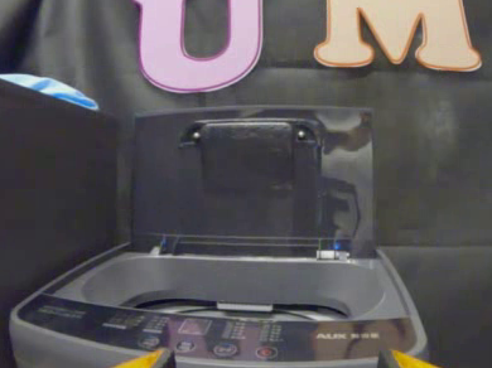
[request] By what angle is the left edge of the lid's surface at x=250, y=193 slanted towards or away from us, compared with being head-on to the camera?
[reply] away by 11 deg
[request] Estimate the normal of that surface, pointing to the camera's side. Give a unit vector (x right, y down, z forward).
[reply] (-0.21, -0.02, -0.98)
